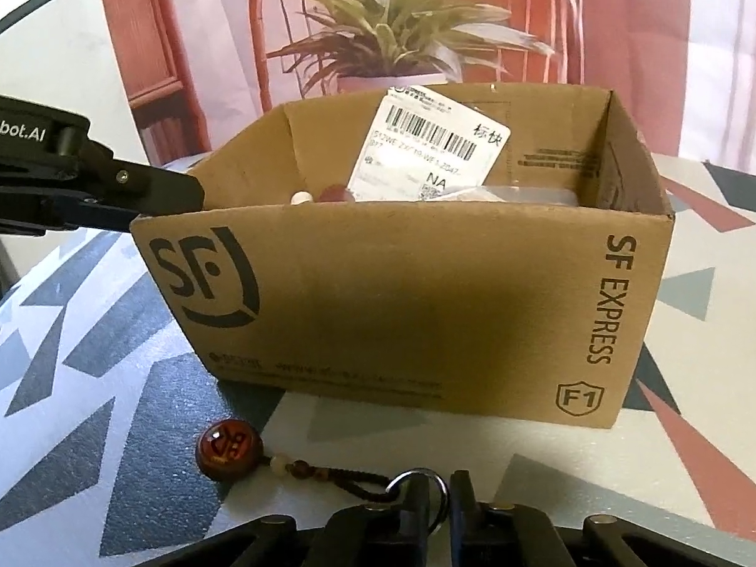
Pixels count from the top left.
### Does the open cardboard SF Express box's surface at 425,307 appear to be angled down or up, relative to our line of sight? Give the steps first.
Normal (right, down, forward): (-0.32, 0.60, -0.73)
Result: down

